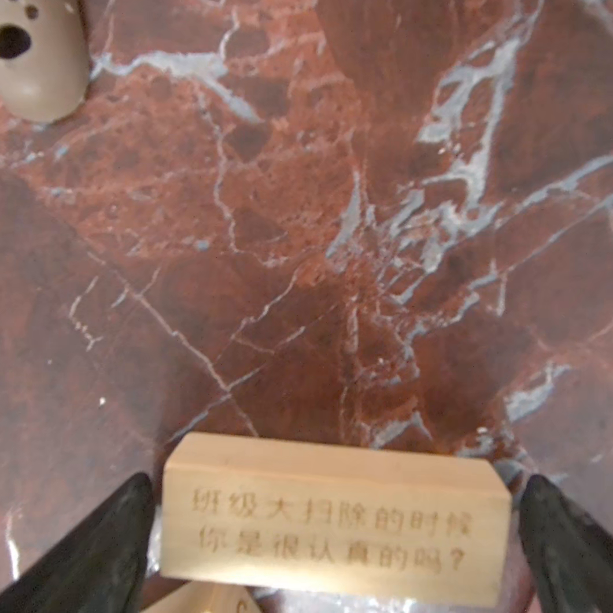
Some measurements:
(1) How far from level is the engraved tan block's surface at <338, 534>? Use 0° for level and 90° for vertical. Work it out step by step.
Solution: Normal (right, down, forward): x=-0.08, y=0.11, z=-0.99
Up: x=-0.08, y=0.18, z=-0.98
Result: 4 degrees
